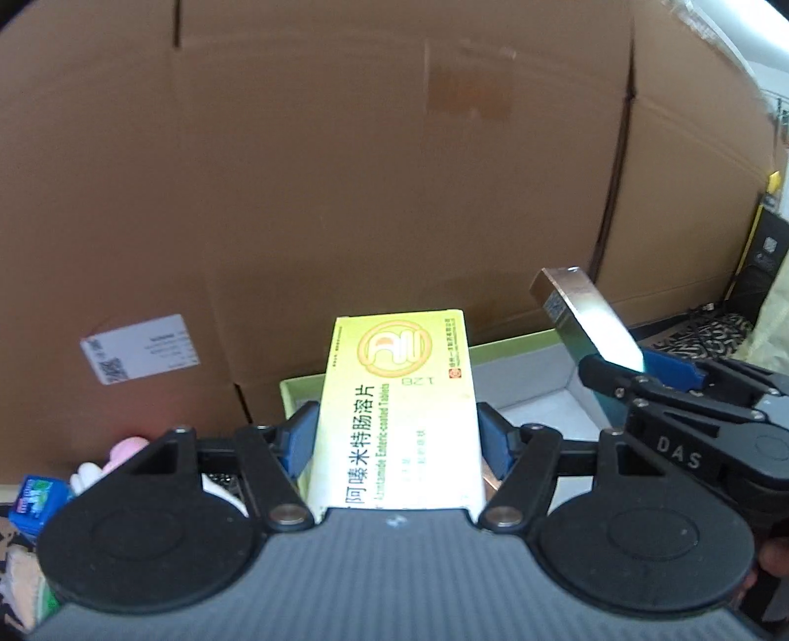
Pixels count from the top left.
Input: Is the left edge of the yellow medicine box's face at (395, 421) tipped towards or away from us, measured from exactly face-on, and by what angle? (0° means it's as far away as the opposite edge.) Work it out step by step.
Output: Normal (right, down, forward): (-0.10, -0.66, -0.74)
Result: 7° away.
